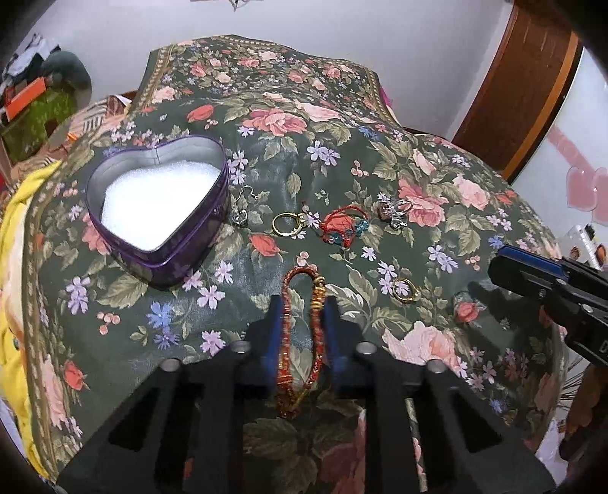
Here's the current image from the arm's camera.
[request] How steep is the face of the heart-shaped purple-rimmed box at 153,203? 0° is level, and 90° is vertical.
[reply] 7°
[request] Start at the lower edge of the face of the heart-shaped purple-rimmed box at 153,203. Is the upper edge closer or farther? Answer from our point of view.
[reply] Farther
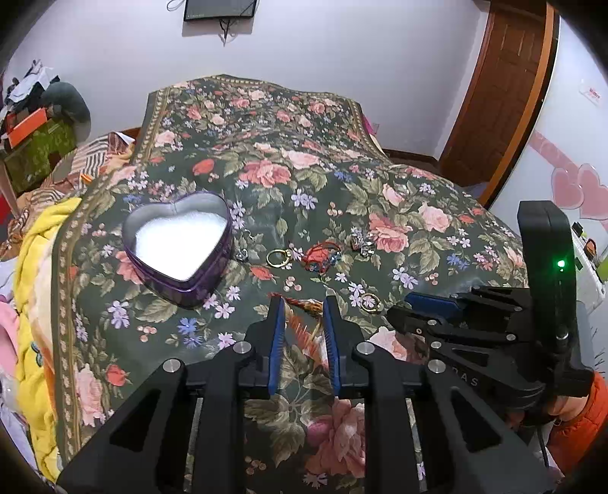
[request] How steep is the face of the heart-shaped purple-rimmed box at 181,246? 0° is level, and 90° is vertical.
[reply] 7°
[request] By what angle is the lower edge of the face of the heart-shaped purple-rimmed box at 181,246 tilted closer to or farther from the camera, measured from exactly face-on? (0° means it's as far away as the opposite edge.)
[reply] Closer to the camera by 50°
